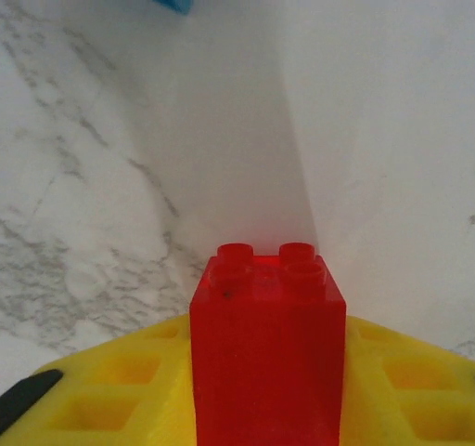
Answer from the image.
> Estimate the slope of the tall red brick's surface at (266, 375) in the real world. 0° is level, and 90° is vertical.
2 degrees
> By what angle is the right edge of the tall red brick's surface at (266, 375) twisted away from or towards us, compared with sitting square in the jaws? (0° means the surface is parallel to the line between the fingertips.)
3 degrees away
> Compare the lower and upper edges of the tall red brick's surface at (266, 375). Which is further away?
lower
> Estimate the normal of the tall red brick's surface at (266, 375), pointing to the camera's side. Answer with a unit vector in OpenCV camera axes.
(-0.04, 0.18, -0.98)
